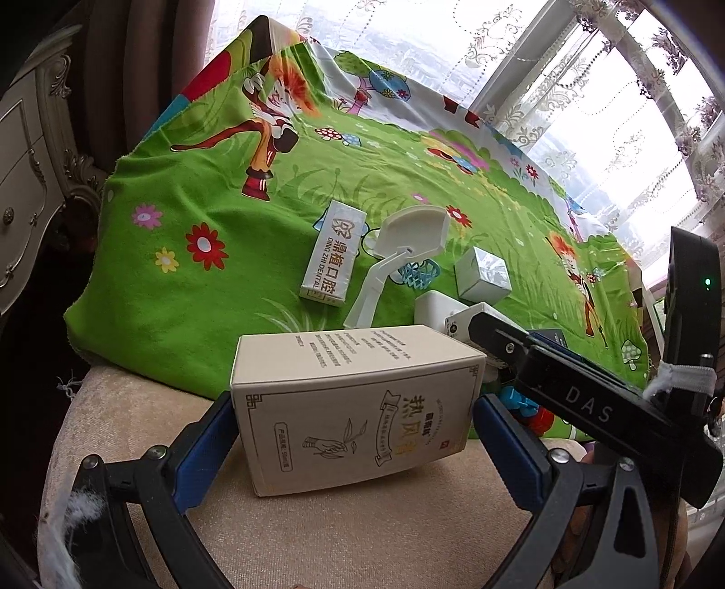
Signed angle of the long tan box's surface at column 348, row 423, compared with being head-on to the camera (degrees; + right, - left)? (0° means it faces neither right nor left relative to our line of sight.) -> 18
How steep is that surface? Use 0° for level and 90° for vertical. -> 39°
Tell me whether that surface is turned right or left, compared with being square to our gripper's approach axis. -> right
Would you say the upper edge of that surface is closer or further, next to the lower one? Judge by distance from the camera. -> closer
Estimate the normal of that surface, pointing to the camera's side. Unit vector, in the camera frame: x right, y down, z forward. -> x=0.30, y=0.15, z=-0.94
